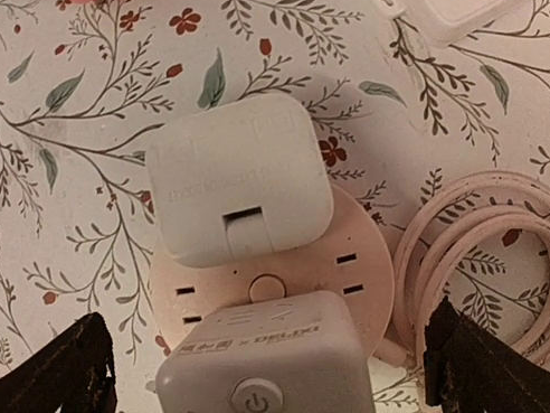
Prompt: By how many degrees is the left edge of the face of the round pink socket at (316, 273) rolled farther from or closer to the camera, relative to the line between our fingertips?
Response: Farther from the camera by 5°.

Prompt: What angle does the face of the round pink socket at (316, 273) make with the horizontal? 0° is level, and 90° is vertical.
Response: 2°.

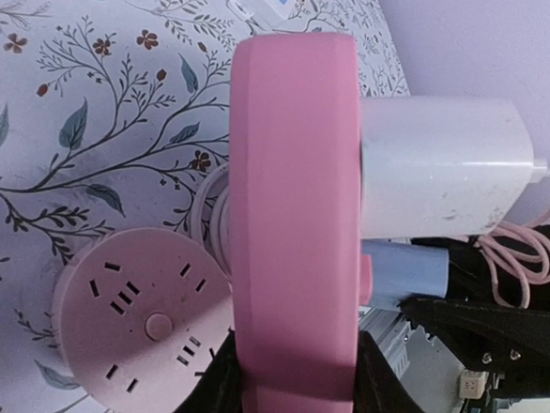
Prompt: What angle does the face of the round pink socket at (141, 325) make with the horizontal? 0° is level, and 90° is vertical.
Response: 2°.

